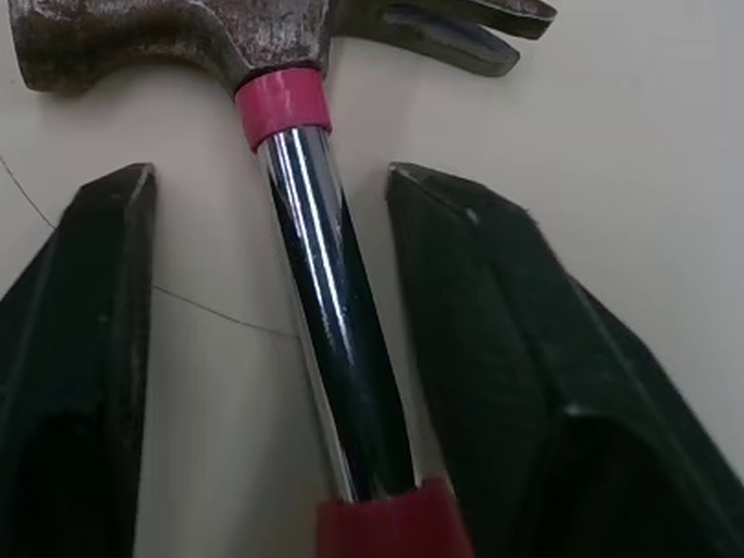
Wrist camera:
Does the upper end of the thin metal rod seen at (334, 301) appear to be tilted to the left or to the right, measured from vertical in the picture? left
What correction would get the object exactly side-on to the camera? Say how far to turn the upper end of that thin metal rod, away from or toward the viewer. turn it 4° toward the viewer
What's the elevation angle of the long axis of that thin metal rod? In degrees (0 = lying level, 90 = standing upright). 4°
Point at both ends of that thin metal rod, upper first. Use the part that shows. (293, 128) and (380, 497)
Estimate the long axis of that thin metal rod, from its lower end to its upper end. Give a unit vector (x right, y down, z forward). x=-0.23, y=-0.97, z=0.09
